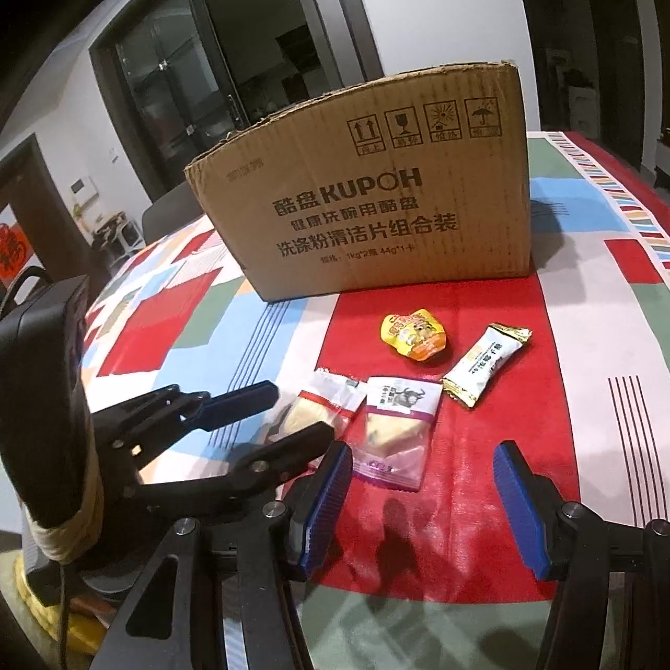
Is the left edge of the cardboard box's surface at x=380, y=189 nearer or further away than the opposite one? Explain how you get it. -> Normal (right, down, forward): x=-0.26, y=0.78, z=-0.57
Result: Further away.
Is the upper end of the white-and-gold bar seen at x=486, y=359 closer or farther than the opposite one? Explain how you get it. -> Ends: upper x=520, y=321; lower x=451, y=397
Axis, lower to upper (right, down, forward): x=0.73, y=-0.67, z=0.08
Result: Farther.
